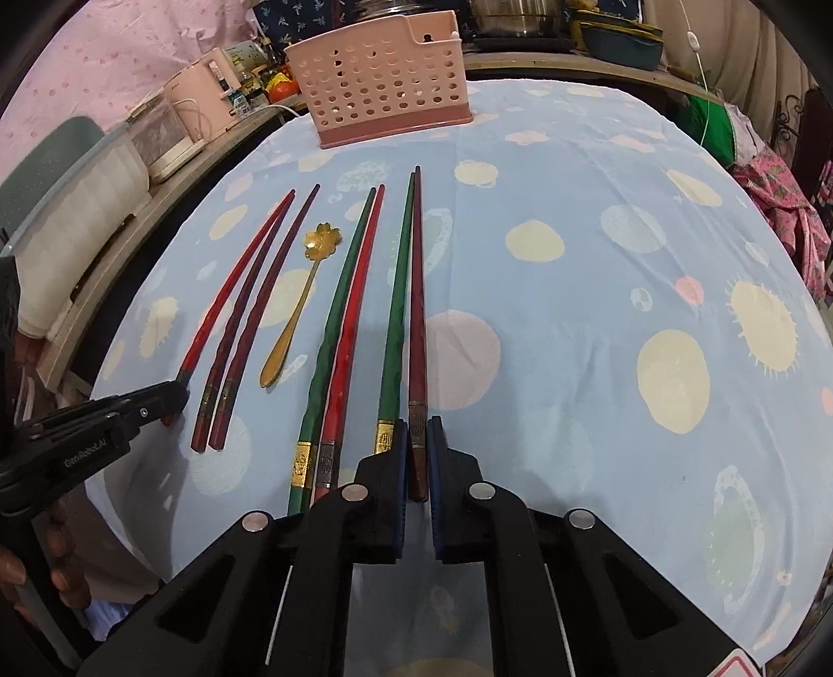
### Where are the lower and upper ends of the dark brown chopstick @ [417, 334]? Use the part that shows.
[418, 501] and [417, 166]

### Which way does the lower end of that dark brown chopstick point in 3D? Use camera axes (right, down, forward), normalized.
(0.00, 0.83, -0.56)

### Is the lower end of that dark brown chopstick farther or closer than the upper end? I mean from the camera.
Closer.

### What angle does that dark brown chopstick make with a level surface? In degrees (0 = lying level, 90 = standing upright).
1 degree.

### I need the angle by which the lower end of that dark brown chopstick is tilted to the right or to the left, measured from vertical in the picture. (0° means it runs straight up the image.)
0 degrees.

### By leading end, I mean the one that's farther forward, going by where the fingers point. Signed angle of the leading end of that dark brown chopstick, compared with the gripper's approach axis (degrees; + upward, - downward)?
43

